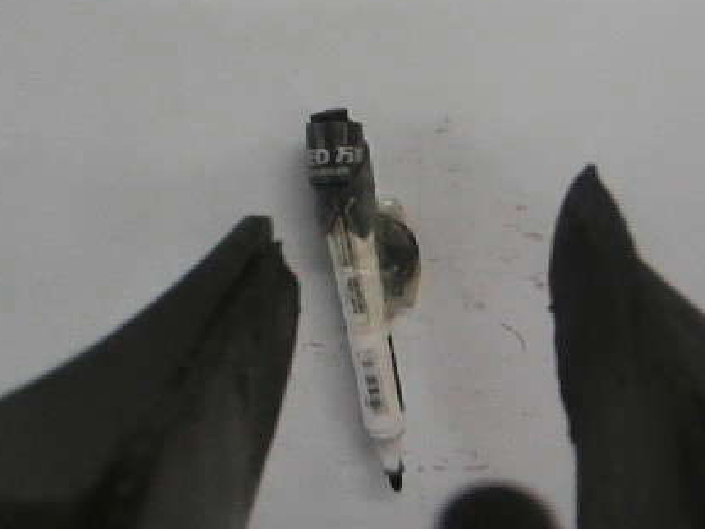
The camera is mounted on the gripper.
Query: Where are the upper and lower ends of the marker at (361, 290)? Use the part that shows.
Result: (330, 110) and (395, 491)
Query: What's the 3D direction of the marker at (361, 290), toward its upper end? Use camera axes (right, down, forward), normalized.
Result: x=-0.17, y=-0.92, z=-0.35
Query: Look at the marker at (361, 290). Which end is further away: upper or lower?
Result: the lower end
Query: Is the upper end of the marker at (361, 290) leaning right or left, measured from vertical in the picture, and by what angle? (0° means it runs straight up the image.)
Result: 10 degrees left
